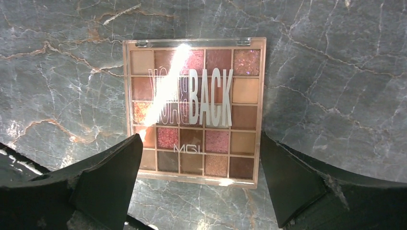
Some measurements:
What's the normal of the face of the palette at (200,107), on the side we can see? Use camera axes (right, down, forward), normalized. (-0.18, 0.16, -0.97)
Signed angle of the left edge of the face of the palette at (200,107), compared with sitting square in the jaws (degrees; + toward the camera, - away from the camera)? -11
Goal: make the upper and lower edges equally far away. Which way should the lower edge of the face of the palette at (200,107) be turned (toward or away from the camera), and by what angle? turn it toward the camera by 7°
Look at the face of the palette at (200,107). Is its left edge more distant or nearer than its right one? more distant
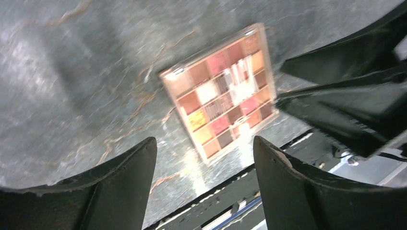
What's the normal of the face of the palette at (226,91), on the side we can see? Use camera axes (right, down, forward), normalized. (0.47, 0.35, -0.81)
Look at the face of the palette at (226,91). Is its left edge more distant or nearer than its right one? nearer
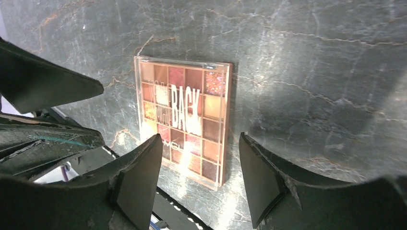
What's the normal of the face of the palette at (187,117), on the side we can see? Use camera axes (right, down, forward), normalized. (-0.60, 0.25, -0.76)
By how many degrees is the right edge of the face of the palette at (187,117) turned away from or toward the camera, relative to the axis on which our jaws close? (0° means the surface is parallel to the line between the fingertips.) toward the camera by 37°
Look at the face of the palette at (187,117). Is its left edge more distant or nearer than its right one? more distant
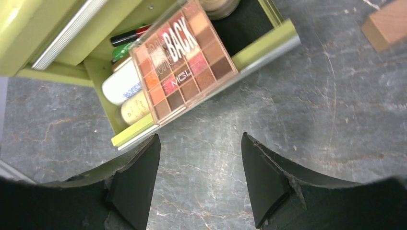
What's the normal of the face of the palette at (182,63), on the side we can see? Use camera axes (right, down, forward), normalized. (-0.46, -0.07, -0.88)
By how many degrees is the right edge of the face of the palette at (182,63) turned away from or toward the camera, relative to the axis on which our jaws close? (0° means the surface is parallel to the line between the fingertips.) toward the camera by 28°
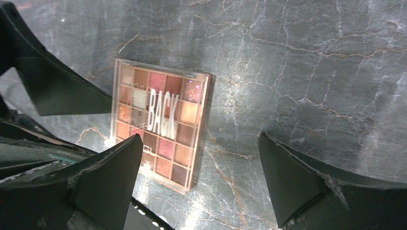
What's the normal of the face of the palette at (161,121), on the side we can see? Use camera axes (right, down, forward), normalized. (-0.47, 0.12, -0.88)
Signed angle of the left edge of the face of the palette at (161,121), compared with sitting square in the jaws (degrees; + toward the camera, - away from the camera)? -28
